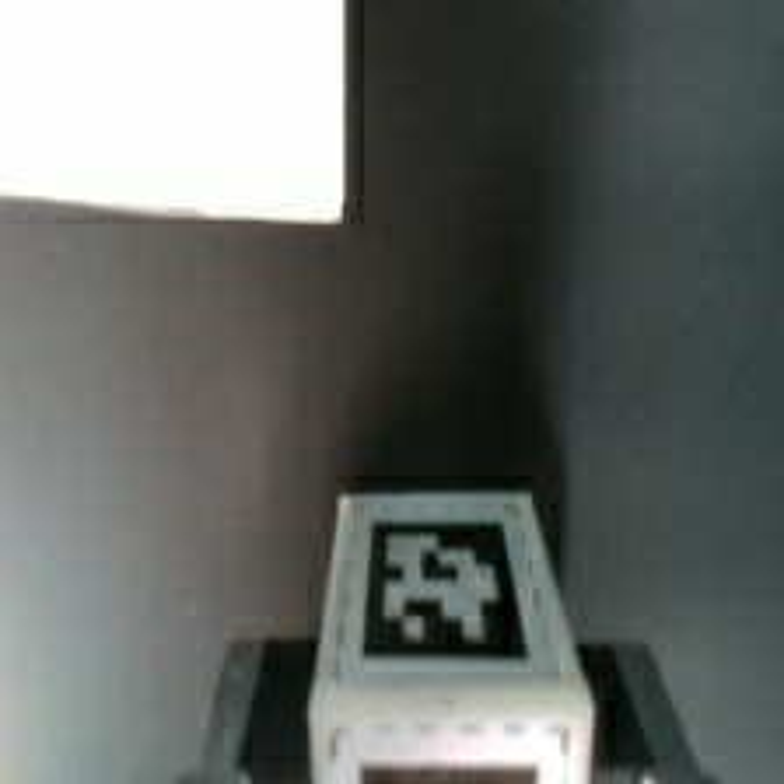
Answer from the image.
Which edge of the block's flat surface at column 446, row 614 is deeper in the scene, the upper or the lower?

upper

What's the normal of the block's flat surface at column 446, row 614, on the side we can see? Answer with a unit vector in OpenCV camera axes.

[0.00, -0.93, -0.36]

